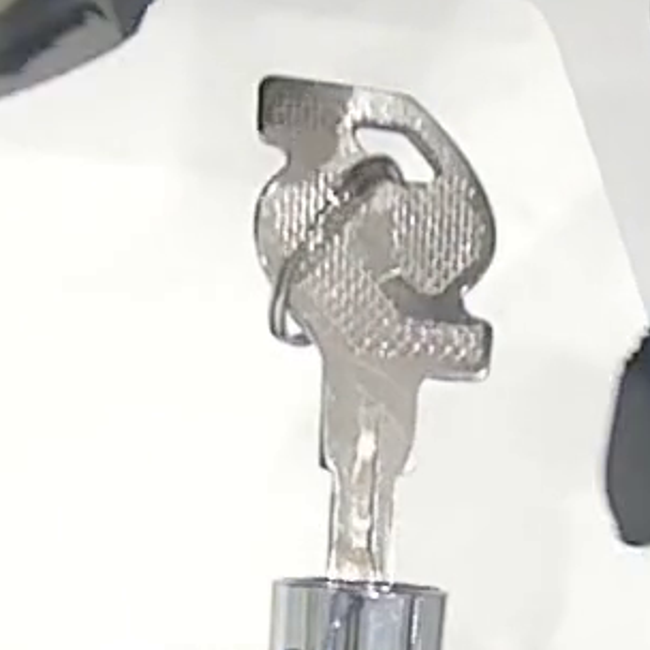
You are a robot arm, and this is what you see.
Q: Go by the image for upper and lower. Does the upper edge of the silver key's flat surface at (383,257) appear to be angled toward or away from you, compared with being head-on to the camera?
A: away
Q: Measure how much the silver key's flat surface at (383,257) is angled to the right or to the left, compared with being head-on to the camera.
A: 3° right
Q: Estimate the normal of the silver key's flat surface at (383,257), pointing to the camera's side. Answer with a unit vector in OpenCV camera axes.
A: (0.00, -0.21, -0.98)
